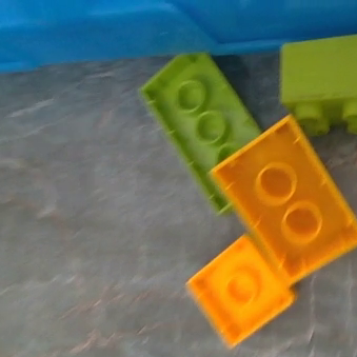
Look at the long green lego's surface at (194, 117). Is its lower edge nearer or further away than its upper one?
Nearer.
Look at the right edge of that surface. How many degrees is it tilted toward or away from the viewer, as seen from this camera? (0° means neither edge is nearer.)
Toward the viewer by 25°.
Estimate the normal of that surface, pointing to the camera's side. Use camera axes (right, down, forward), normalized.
x=-0.45, y=-0.10, z=-0.89
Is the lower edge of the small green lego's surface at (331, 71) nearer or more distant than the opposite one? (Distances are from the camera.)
Nearer.
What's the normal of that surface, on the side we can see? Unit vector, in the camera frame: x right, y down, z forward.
x=-0.45, y=-0.17, z=-0.88
